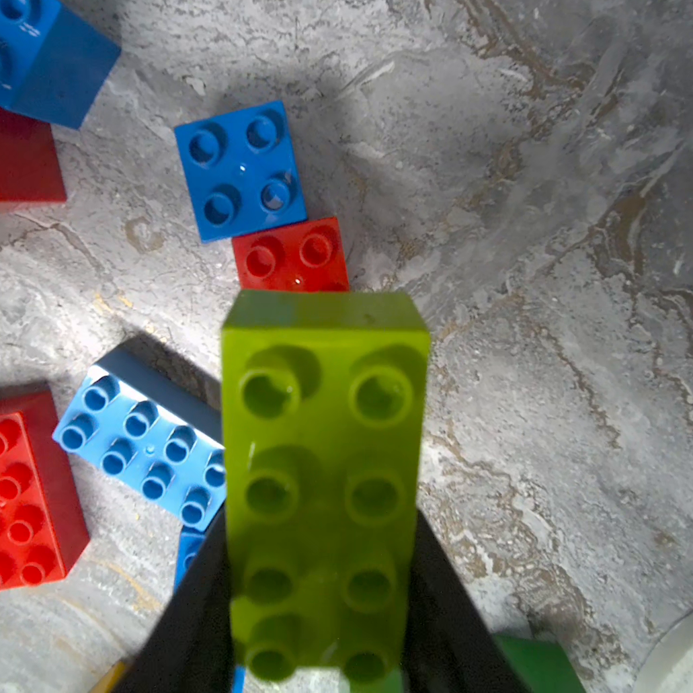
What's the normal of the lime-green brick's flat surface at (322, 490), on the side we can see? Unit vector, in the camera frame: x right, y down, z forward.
[0.05, 0.34, -0.94]
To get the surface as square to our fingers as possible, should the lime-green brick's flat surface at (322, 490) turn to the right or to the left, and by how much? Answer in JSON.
{"turn": "none", "degrees": 0}
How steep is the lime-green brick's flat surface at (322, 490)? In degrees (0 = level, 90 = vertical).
3 deg
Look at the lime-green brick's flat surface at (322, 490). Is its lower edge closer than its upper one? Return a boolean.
false
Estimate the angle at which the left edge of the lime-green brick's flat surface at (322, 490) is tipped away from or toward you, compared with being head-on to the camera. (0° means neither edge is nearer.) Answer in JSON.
{"direction": "none", "degrees": 0}
